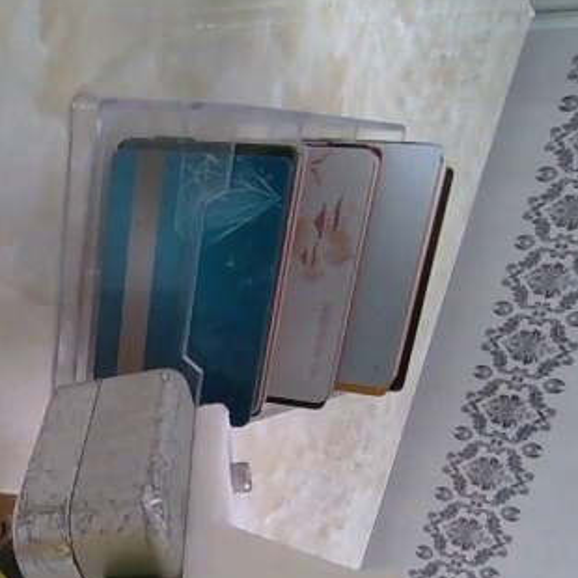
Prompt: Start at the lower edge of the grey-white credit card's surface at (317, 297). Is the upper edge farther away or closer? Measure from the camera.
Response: Closer.

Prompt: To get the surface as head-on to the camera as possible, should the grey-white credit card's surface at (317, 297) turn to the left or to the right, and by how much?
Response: Turn it left by 34 deg.

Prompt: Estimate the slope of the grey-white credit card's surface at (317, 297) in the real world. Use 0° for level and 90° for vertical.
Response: 36 deg.

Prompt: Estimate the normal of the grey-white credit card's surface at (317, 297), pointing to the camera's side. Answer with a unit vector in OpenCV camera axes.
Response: x=0.52, y=0.19, z=-0.84

